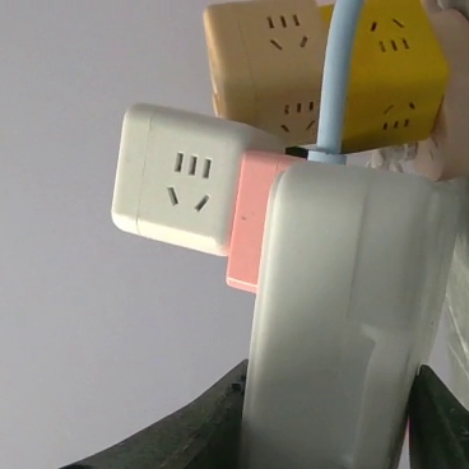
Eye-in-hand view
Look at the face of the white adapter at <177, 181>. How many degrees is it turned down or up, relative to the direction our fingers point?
42 degrees up

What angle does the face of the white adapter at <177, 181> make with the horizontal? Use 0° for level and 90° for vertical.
70 degrees

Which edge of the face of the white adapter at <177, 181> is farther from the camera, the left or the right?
the left edge

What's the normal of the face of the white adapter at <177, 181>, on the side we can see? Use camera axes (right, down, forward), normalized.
x=-0.38, y=0.03, z=-0.92

